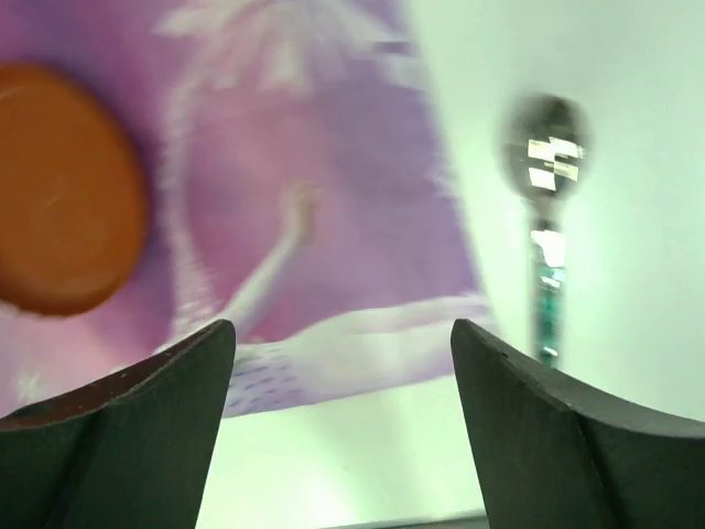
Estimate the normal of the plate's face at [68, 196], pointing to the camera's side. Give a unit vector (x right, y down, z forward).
[-0.16, 0.27, -0.95]

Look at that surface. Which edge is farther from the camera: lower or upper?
Lower

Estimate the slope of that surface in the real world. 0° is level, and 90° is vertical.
2°

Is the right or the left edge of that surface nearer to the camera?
Right

